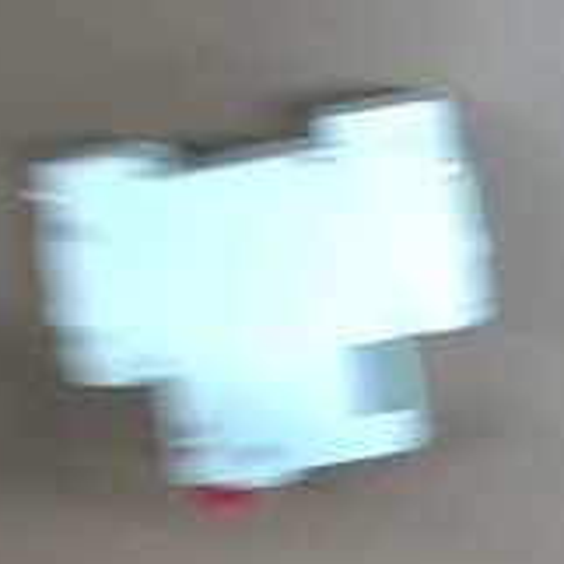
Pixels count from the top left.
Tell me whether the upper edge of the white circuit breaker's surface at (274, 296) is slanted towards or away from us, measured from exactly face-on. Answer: towards us
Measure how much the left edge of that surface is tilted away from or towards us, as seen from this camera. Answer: 1 deg away from us
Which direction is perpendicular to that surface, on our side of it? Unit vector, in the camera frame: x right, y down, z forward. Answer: (-0.01, 0.19, -0.98)
